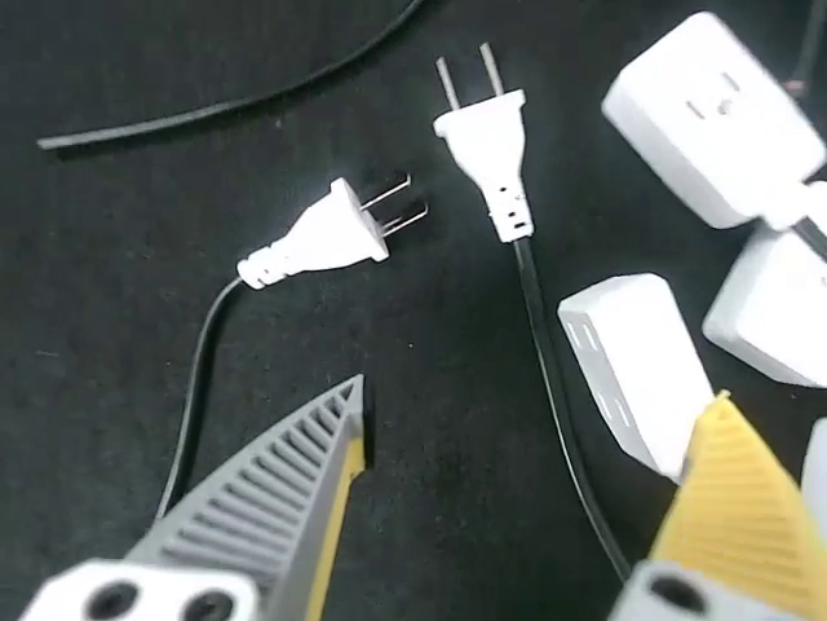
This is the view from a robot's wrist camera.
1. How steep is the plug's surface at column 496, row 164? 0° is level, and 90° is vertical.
13°
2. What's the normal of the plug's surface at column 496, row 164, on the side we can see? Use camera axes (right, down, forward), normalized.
[0.07, 0.30, -0.95]
